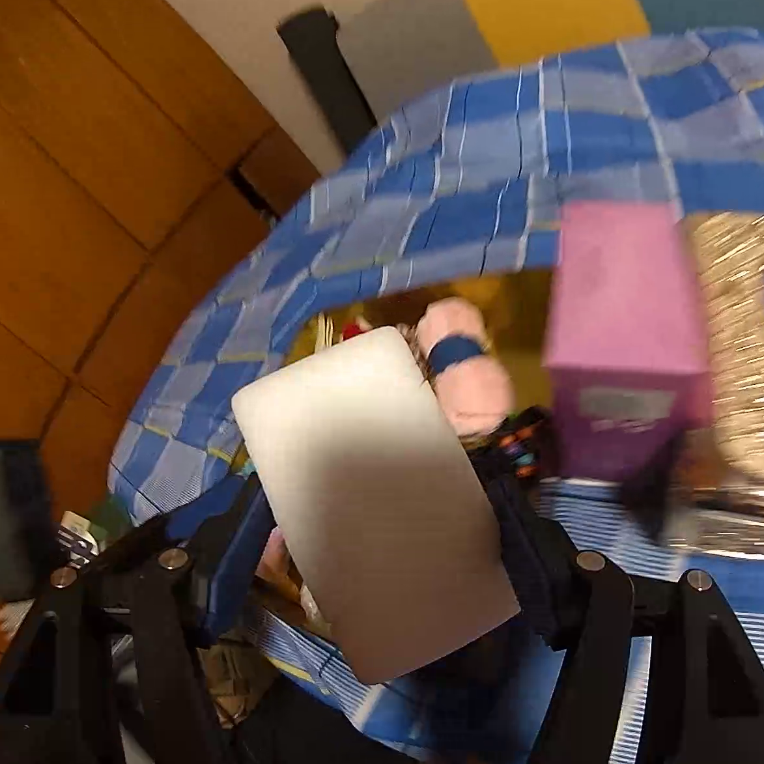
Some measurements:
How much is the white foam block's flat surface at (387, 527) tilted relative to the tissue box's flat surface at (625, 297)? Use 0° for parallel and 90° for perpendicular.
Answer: 35 deg
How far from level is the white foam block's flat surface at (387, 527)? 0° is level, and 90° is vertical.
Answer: 43 deg
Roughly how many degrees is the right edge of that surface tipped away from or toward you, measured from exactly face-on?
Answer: 5 deg away from me
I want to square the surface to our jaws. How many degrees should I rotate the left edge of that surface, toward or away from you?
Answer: turn it 4 deg away from me
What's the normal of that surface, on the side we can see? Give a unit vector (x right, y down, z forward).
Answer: x=0.08, y=-0.31, z=-0.95
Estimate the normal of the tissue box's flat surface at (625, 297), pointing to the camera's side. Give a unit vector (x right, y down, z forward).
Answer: x=-0.43, y=-0.53, z=-0.73
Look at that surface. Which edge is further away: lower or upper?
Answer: the upper edge
